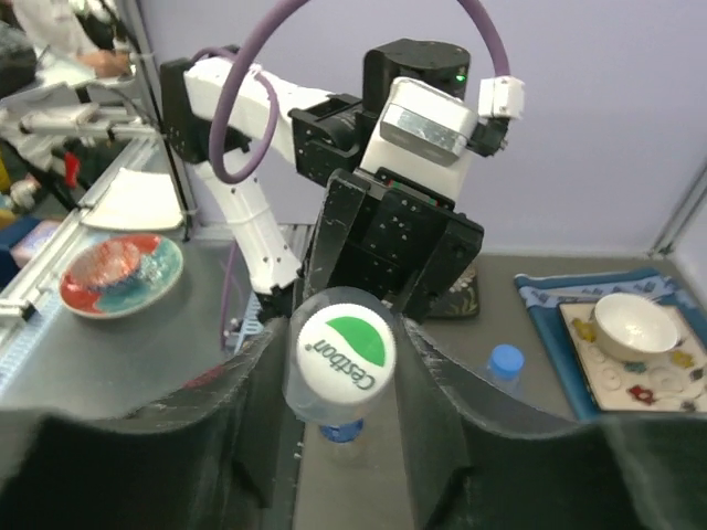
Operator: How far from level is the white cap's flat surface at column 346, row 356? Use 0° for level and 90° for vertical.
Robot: 37°
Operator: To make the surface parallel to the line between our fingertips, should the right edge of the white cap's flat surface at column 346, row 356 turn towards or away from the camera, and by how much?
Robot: 0°
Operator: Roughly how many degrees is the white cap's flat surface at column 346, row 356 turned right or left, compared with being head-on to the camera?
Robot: 0°
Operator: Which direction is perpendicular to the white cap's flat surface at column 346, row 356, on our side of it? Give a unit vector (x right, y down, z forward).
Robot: (0.01, -0.15, -0.99)
